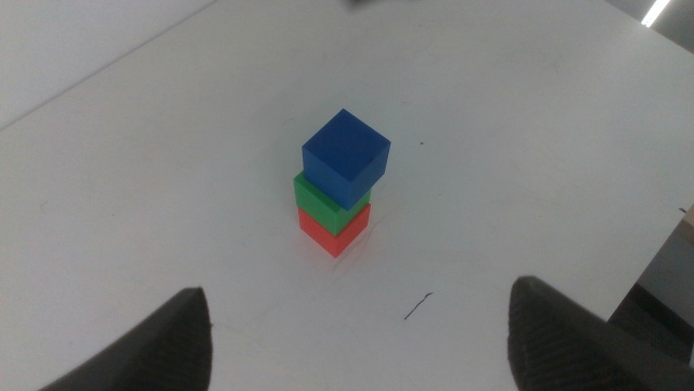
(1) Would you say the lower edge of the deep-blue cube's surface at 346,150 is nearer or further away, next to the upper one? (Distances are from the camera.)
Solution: nearer
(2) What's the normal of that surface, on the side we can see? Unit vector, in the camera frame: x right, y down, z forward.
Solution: (0.01, -0.44, -0.90)
